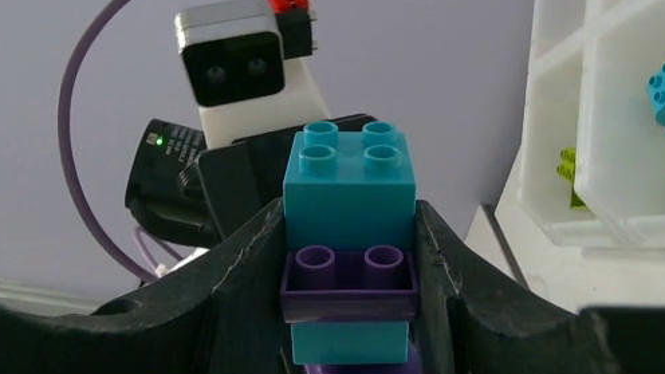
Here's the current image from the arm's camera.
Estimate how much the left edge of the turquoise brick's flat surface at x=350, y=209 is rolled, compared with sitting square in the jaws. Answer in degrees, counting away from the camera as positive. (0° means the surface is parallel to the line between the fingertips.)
-3

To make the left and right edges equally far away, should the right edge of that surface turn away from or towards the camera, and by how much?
0 degrees.

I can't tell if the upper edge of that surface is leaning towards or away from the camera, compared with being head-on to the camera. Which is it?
Towards.

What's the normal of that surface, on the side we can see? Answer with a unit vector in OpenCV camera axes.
[-0.03, 0.46, -0.89]

